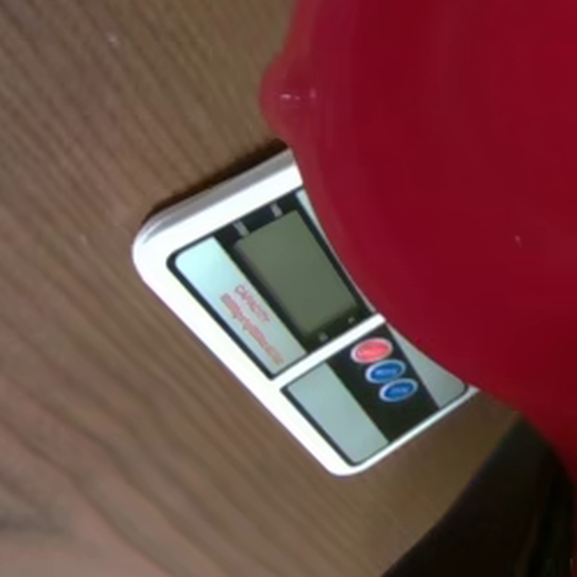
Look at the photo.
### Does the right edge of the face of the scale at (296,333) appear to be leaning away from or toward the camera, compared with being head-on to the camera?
away

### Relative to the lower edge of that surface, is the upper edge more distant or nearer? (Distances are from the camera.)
nearer

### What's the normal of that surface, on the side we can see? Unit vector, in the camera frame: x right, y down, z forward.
[0.32, 0.62, -0.72]

